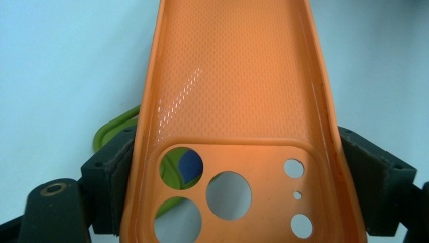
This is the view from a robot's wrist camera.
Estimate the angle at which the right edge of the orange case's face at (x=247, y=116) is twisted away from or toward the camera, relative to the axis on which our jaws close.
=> 2 degrees away.
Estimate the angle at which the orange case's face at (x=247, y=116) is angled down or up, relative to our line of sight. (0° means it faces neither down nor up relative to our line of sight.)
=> 26 degrees up.
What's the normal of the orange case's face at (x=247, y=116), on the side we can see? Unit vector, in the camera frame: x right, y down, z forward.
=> (0.04, -0.42, -0.91)
